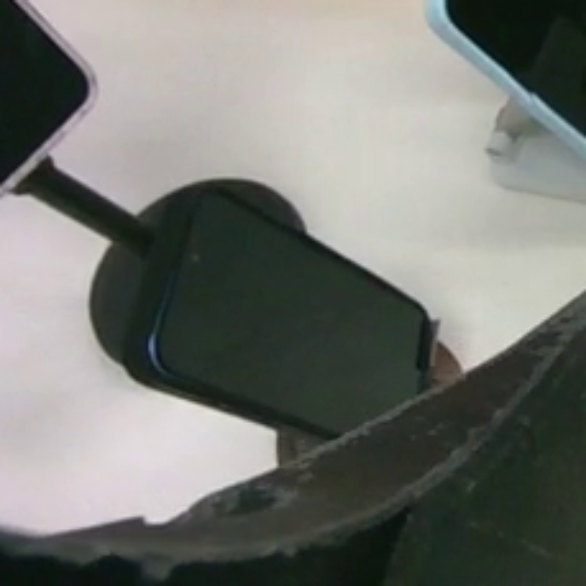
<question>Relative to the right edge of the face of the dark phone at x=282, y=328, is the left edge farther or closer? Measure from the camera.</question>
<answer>closer</answer>
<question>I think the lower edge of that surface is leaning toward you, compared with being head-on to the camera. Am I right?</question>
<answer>yes</answer>
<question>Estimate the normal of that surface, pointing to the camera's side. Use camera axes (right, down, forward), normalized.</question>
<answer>(0.77, -0.10, -0.63)</answer>
